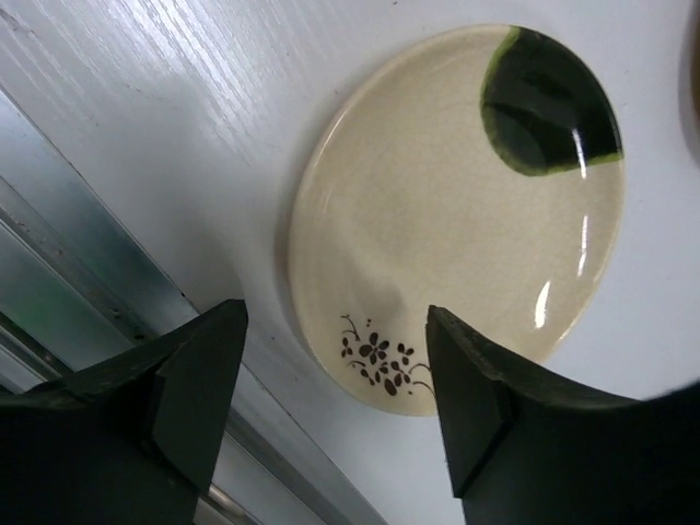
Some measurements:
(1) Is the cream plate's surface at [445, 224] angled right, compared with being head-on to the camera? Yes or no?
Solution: Yes
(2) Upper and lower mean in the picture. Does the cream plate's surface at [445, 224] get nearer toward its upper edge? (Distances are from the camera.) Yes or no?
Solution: Yes
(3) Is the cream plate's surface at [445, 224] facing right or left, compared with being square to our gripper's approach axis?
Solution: Right
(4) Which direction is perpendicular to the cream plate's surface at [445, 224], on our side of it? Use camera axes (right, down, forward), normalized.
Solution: [0.37, 0.30, -0.88]
